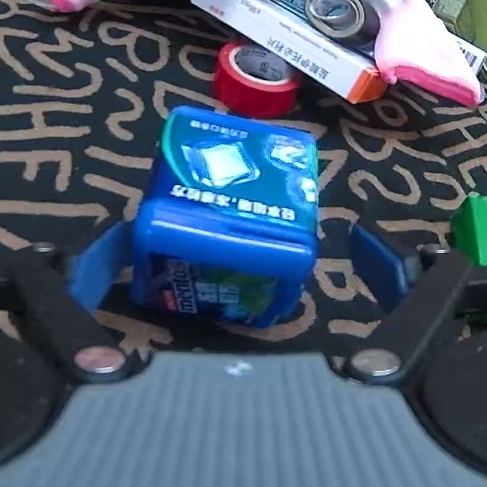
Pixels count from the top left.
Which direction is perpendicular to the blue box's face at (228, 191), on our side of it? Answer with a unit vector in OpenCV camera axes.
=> [0.19, -0.48, -0.86]
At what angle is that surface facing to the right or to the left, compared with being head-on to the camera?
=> 12° right
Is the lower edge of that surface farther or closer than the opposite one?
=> closer
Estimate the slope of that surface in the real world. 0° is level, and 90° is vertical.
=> 3°
